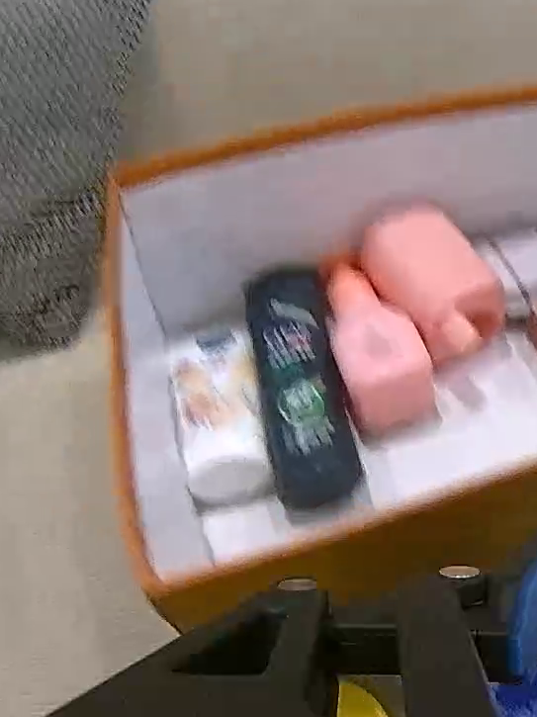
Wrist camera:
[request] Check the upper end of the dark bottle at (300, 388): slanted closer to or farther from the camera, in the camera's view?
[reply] farther
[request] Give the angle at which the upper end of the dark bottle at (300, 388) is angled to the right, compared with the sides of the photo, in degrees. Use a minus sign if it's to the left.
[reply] -11
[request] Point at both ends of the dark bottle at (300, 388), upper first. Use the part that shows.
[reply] (280, 268) and (326, 506)
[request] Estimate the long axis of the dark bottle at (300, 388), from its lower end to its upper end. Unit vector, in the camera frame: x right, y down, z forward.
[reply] [-0.12, -0.76, 0.64]
